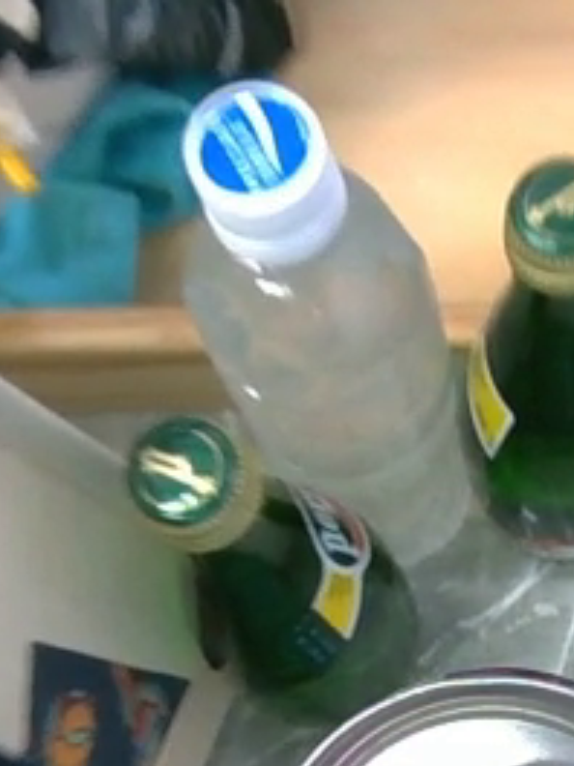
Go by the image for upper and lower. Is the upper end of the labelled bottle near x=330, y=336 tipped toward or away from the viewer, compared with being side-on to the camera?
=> toward
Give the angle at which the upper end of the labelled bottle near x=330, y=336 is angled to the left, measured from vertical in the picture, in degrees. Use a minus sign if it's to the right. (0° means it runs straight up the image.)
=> 25
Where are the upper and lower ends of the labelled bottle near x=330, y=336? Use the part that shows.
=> x=214, y=91 and x=432, y=552
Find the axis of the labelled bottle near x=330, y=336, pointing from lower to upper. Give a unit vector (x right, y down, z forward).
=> [-0.31, -0.55, -0.78]
